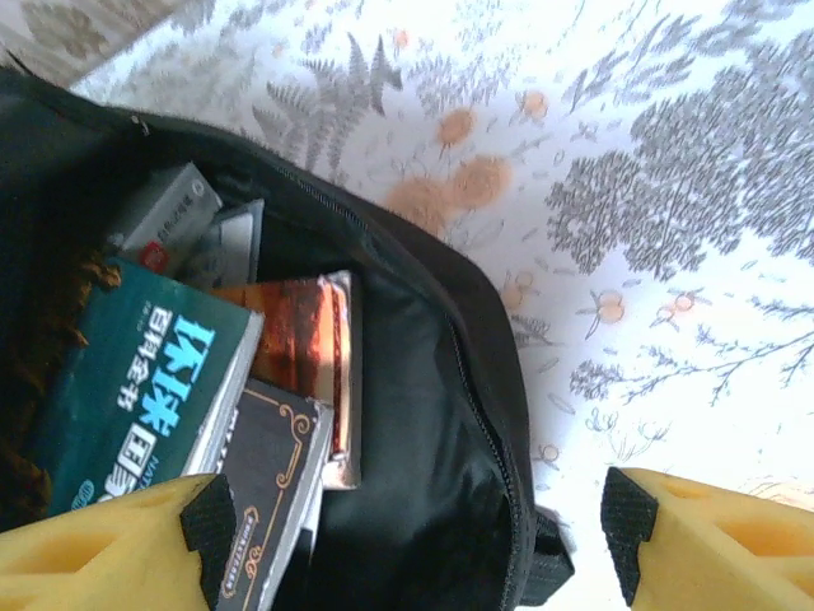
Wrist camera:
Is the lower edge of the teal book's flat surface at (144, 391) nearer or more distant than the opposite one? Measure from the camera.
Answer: nearer
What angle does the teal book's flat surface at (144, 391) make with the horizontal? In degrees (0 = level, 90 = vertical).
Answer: 8 degrees
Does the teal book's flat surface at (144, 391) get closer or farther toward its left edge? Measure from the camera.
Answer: farther
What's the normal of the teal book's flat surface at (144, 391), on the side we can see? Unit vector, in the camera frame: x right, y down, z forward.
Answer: (-0.33, -0.25, -0.91)
